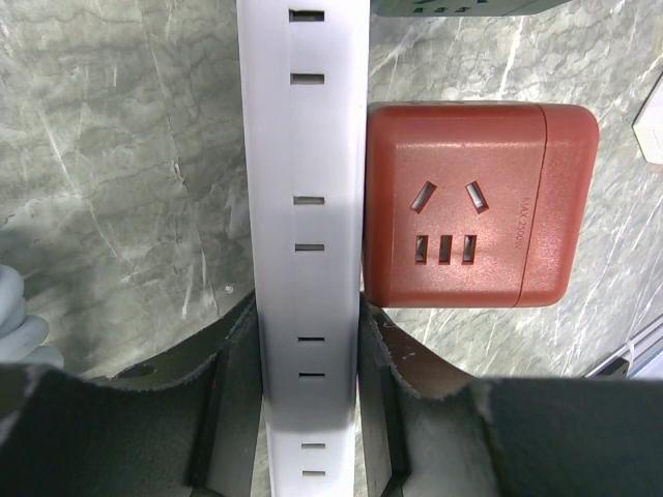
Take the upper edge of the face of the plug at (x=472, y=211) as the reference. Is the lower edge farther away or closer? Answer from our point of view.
farther away
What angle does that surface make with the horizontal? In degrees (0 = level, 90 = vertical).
31°
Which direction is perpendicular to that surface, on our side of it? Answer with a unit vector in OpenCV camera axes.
(0.01, 0.33, -0.94)
